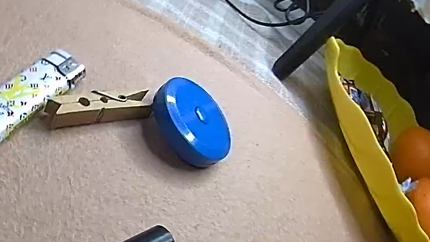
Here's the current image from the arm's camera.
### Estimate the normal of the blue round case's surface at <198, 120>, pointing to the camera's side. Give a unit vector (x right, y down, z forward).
[0.70, -0.46, -0.55]

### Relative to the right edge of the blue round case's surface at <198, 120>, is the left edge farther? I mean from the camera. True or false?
False.

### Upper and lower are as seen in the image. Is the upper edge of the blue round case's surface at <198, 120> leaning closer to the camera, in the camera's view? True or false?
False.

